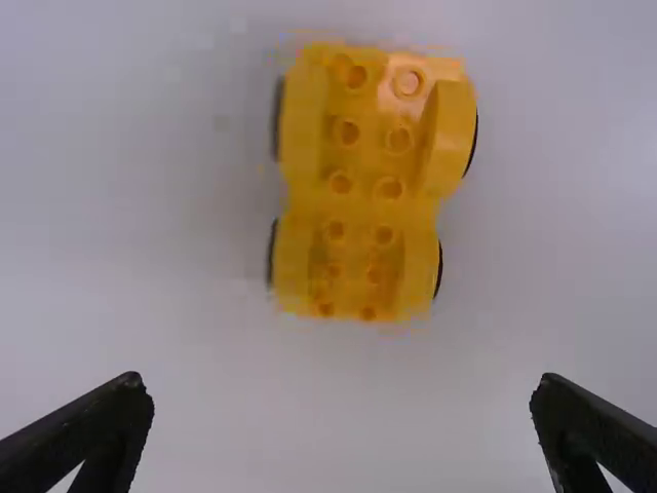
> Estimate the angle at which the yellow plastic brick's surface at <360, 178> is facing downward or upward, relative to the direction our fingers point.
2° up
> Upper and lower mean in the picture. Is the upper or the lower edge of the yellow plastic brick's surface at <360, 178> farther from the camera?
Lower
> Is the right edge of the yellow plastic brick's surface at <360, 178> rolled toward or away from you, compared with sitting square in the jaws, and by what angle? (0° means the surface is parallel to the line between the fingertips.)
2° away
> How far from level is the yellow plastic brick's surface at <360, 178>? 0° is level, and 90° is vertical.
3°
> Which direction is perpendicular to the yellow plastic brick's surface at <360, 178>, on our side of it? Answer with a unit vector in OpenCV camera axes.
x=0.02, y=0.39, z=-0.92
